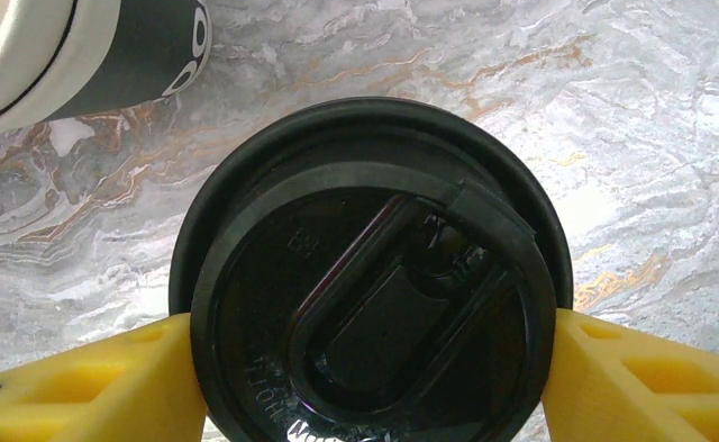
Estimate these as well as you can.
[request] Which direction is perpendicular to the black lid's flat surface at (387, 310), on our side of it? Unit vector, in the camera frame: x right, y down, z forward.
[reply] (-0.04, 0.34, -0.94)
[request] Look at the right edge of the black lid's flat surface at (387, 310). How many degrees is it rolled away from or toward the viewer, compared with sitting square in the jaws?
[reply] toward the viewer by 1°
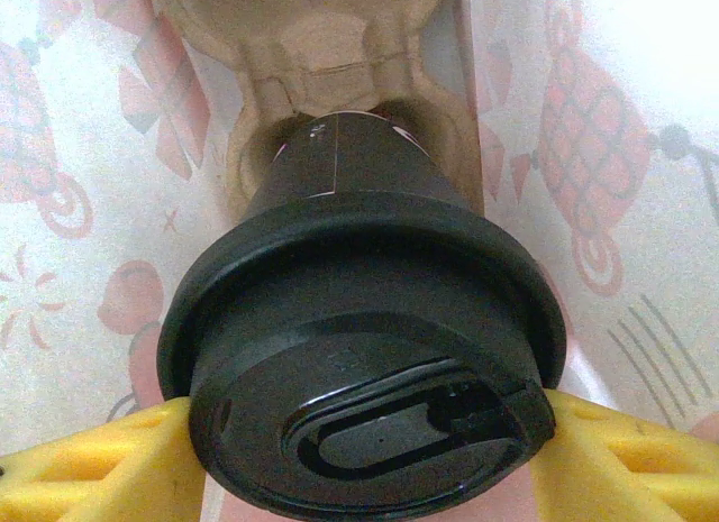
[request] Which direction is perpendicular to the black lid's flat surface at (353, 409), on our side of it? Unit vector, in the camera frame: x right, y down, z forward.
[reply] (0.02, 0.53, -0.85)
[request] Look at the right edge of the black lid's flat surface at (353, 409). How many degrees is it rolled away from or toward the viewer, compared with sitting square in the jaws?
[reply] away from the viewer by 1°
